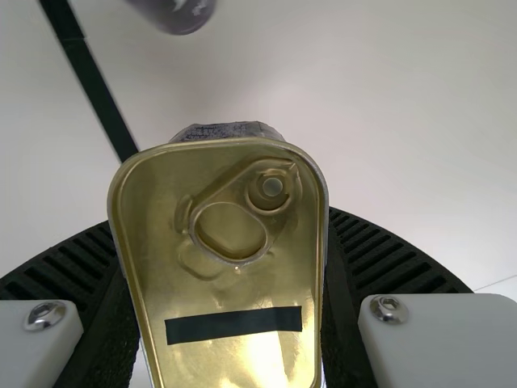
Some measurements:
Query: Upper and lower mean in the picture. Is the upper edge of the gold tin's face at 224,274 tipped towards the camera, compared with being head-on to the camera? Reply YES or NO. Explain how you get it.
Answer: Normal (right, down, forward): x=0.06, y=0.23, z=-0.97
Result: YES
